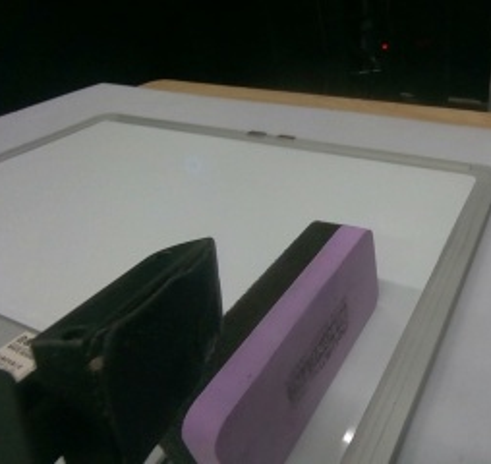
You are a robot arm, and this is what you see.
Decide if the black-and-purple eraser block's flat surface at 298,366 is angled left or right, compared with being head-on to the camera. Right.
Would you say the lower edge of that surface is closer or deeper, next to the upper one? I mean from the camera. Deeper.
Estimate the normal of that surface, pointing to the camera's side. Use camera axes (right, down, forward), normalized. [0.75, 0.16, -0.64]
